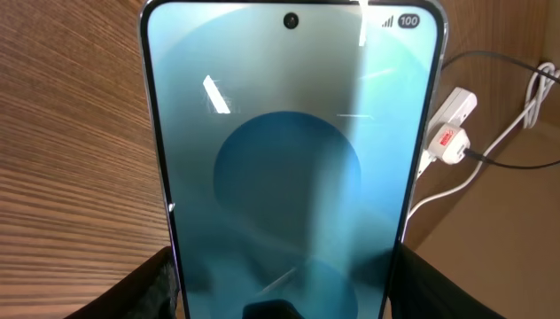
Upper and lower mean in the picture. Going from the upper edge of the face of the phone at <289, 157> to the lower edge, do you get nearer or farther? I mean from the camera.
farther
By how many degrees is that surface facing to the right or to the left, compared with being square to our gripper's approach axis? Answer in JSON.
{"direction": "none", "degrees": 0}
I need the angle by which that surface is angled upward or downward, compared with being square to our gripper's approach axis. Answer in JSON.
{"direction": "up", "degrees": 6}
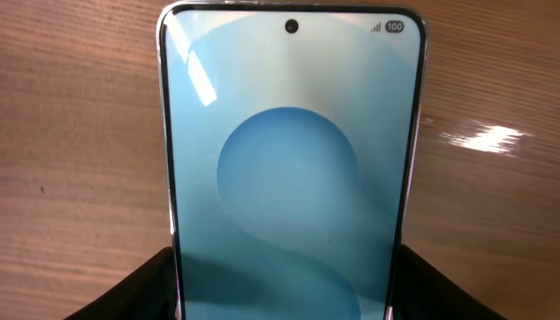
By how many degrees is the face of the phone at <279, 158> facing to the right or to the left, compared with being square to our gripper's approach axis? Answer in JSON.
{"direction": "none", "degrees": 0}
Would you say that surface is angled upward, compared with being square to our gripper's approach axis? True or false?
true
